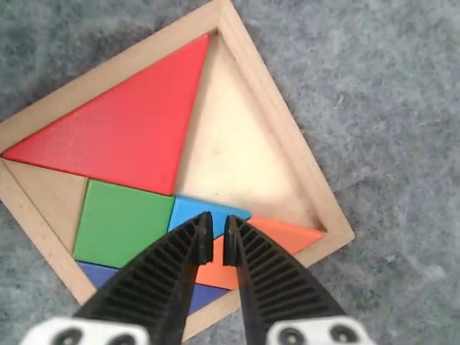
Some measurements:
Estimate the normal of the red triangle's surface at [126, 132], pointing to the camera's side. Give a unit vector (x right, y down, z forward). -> [0.09, 0.12, -0.99]
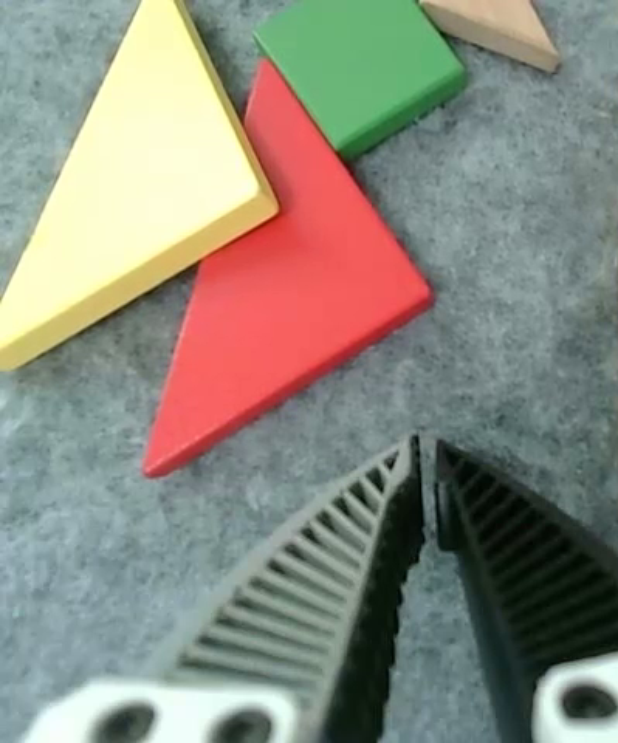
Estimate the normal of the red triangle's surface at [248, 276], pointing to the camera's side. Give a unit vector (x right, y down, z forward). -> [-0.24, -0.22, -0.95]
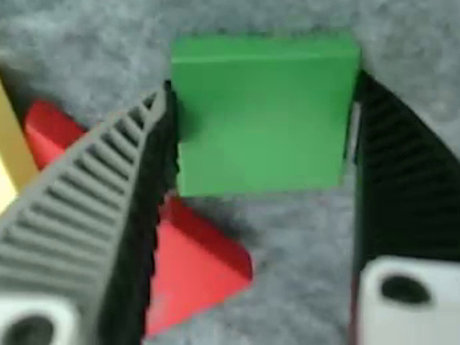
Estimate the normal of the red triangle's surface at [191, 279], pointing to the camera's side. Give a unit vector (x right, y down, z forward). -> [-0.03, 0.70, -0.71]
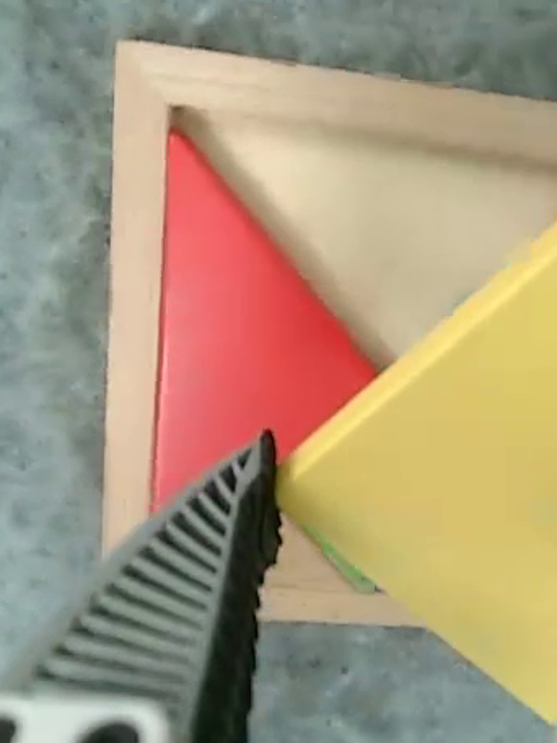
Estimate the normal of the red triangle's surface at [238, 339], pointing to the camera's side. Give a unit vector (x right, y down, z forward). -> [-0.04, 0.35, -0.94]
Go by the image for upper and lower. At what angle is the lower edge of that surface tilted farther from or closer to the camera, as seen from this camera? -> farther by 18°
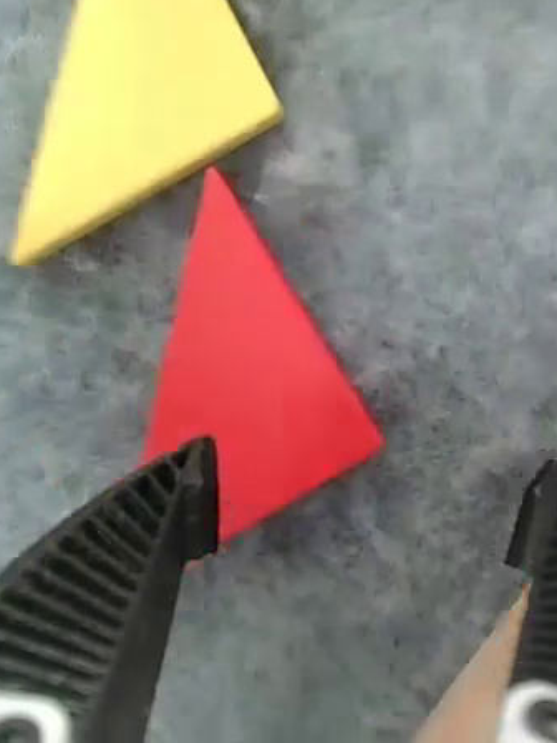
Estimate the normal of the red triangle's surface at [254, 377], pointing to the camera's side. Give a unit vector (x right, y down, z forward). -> [-0.17, 0.02, -0.98]
